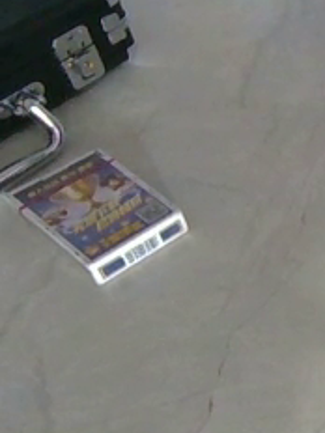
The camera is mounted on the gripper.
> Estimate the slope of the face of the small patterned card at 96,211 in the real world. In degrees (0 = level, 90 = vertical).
2°
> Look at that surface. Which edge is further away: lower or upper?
the upper edge
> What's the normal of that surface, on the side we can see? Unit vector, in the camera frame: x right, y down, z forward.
[-0.27, -0.67, -0.70]
